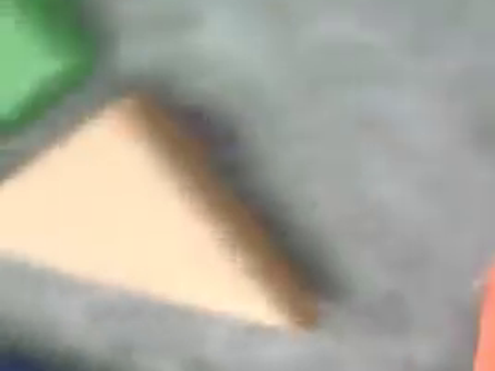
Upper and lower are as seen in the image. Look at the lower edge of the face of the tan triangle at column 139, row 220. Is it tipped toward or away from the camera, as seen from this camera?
Away from the camera
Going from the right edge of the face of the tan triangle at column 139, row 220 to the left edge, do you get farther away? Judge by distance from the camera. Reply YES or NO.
YES
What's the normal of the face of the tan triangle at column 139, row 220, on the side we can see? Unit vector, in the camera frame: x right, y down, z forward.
(-0.44, 0.39, -0.81)
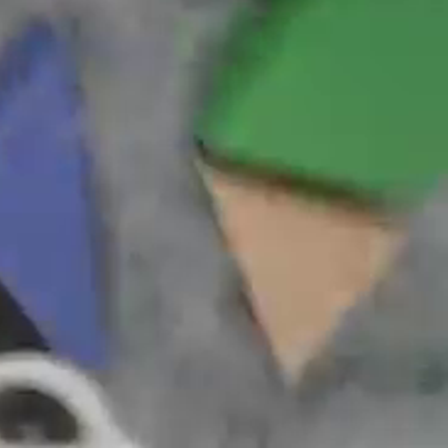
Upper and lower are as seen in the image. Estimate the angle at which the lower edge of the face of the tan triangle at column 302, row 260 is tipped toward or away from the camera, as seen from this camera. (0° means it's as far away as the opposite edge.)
47° away from the camera
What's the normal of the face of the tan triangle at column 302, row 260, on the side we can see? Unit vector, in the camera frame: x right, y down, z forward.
(0.20, 0.70, -0.69)
